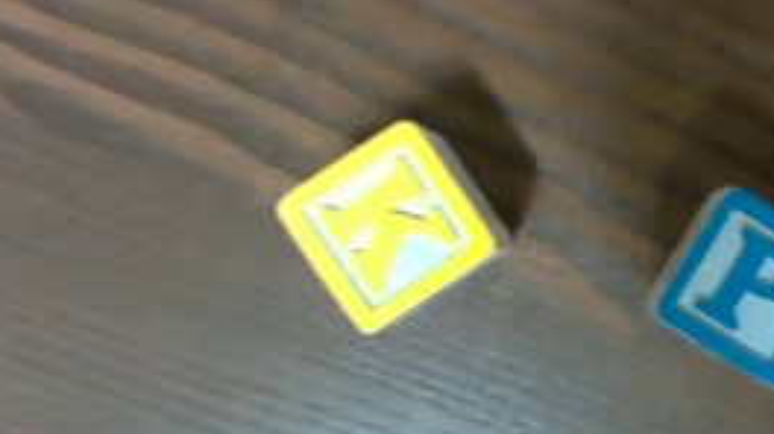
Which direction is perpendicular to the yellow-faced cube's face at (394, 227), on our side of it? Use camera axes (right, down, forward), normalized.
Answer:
(-0.21, -0.02, -0.98)
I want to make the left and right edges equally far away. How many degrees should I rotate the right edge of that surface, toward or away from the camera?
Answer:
turn it 12 degrees away from the camera
